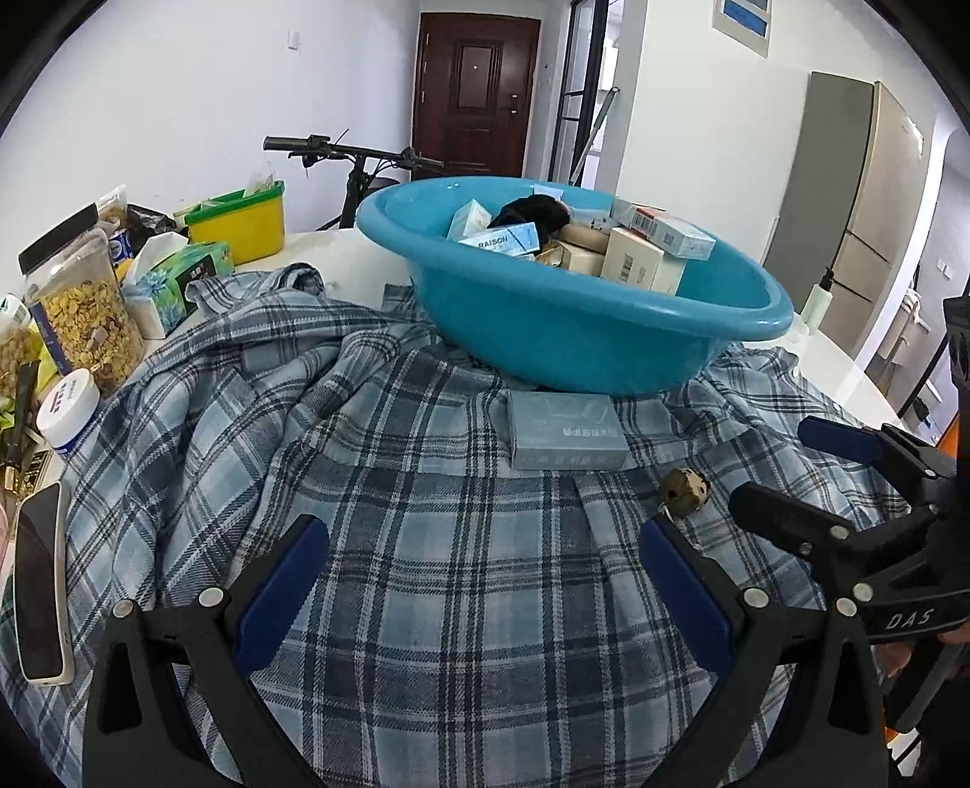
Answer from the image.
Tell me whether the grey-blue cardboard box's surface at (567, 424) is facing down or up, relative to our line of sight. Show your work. Normal (right, down, forward): (0.09, -0.74, -0.67)
Result: up
